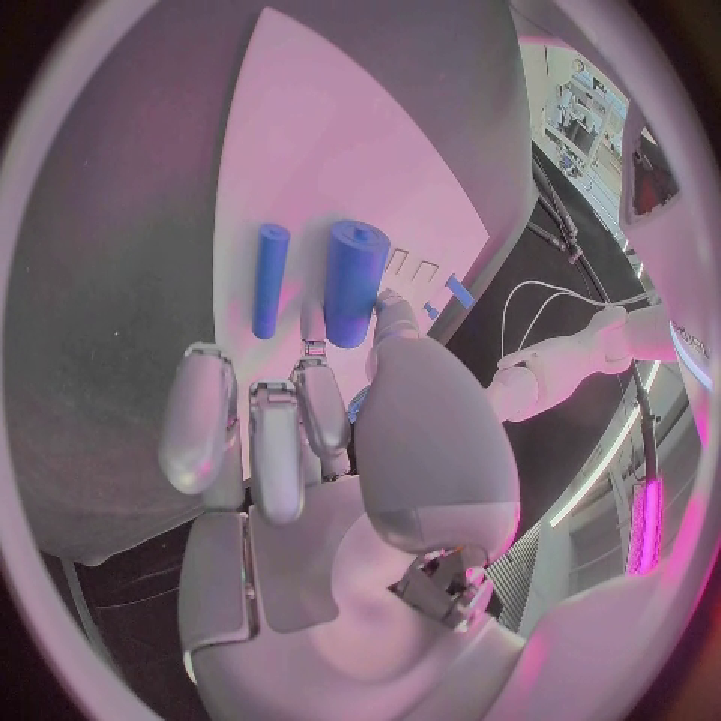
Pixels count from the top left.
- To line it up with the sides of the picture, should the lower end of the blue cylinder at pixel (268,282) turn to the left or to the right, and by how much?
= Turn it to the right by 6 deg
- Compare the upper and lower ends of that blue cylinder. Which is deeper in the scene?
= The lower end
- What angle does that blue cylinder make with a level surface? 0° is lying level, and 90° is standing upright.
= 4 deg
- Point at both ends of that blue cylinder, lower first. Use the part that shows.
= (264,339) and (275,225)
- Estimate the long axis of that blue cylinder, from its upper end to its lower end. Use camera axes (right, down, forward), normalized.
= x=-0.35, y=0.70, z=0.62
